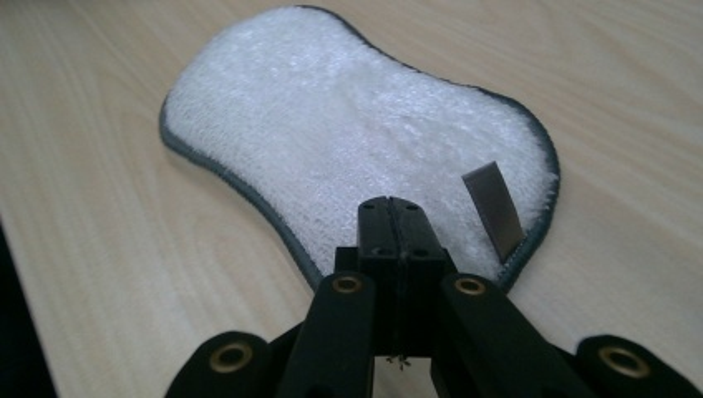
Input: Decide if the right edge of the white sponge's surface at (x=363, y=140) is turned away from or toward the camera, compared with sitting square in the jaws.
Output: toward the camera
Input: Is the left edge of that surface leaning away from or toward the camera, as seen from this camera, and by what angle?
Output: away from the camera by 8 degrees
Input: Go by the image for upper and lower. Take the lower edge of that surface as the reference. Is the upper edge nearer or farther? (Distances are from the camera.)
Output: farther
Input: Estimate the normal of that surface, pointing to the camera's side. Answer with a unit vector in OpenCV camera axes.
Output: x=-0.15, y=-0.40, z=-0.90
